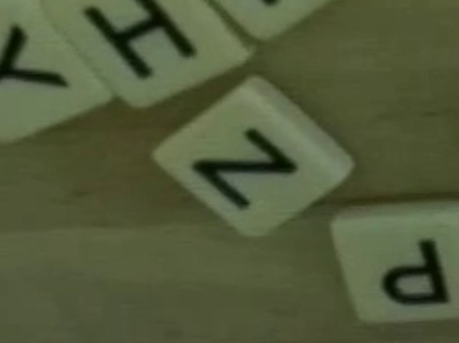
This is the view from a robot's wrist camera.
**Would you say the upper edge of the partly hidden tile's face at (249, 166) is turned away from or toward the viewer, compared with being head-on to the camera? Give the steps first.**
Normal (right, down, forward): x=-0.35, y=0.52, z=-0.78
Result: toward

